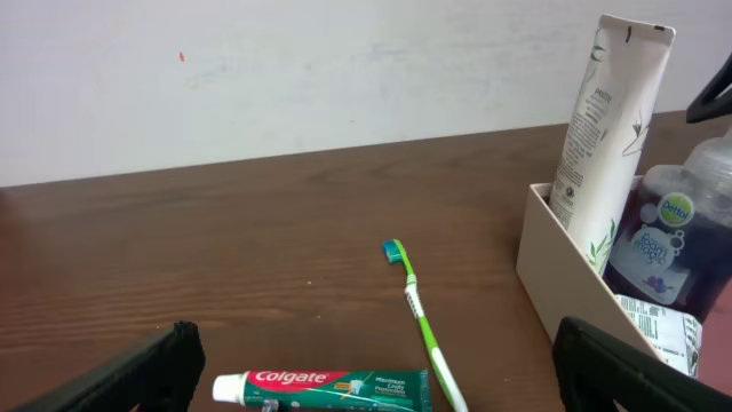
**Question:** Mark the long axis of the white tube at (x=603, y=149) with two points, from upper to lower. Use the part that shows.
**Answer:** (x=637, y=13) and (x=574, y=266)

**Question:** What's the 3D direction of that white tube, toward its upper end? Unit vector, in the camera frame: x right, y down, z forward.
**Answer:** x=0.01, y=-0.93, z=-0.38

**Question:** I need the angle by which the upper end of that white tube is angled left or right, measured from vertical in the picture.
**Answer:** right by 14 deg

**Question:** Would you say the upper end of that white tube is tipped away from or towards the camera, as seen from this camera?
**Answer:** towards

